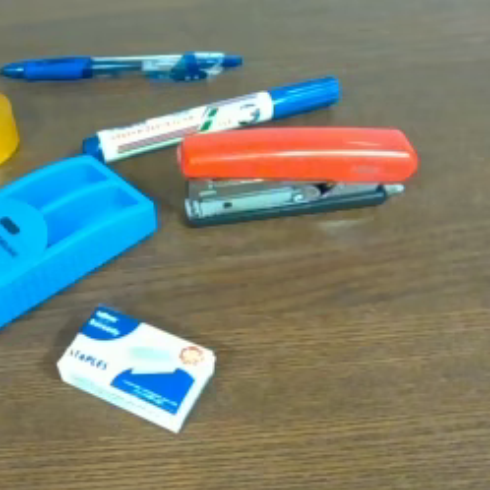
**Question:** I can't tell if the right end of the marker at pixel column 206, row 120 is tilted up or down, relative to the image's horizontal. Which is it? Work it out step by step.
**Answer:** Ends: right column 338, row 87; left column 83, row 152
Result: Up

